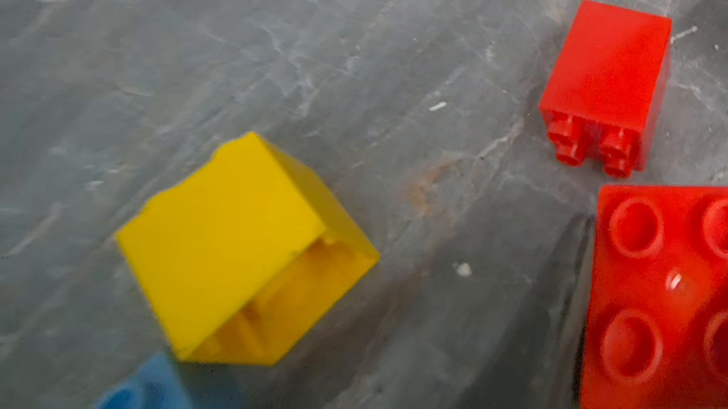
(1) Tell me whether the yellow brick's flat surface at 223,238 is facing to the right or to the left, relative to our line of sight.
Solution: Left.
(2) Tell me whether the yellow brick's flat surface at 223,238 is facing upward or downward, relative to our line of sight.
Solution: Up.
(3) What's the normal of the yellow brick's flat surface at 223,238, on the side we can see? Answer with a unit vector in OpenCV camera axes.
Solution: [-0.43, -0.33, -0.84]
